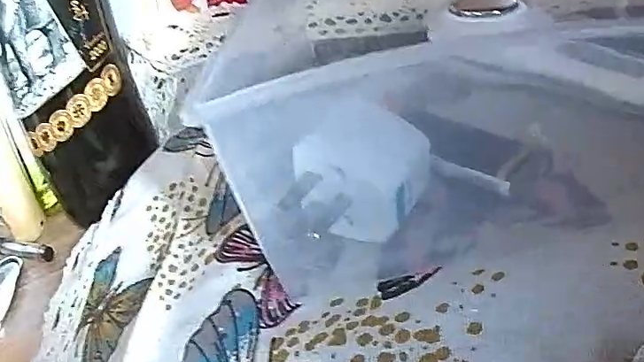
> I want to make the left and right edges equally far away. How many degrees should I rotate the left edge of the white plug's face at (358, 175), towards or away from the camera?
Turn it away from the camera by 3°
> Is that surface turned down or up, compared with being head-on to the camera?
Down
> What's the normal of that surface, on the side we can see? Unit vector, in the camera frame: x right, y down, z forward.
[-0.01, 0.66, -0.75]
